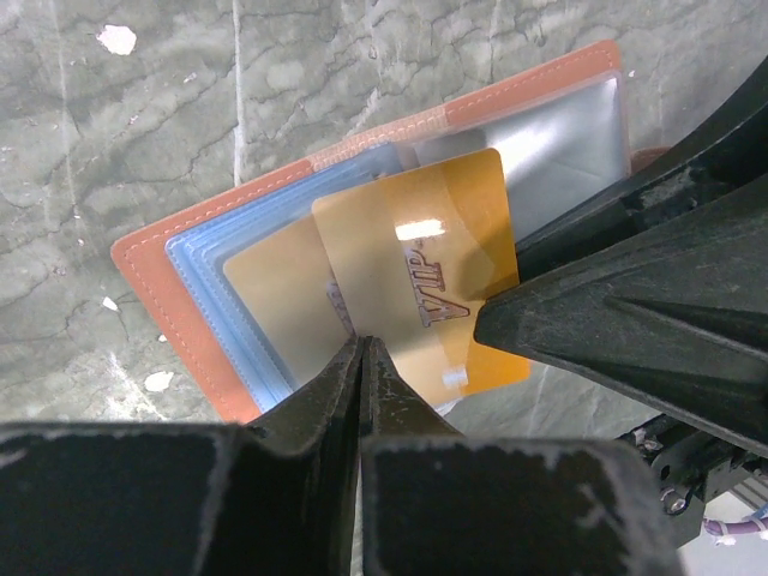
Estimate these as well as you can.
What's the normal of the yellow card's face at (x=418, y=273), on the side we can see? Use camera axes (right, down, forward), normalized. [0.15, 0.46, -0.87]
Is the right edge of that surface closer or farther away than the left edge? farther away
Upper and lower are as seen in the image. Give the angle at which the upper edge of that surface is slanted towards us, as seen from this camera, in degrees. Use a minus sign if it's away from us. 26
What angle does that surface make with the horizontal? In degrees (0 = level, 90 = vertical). 12°
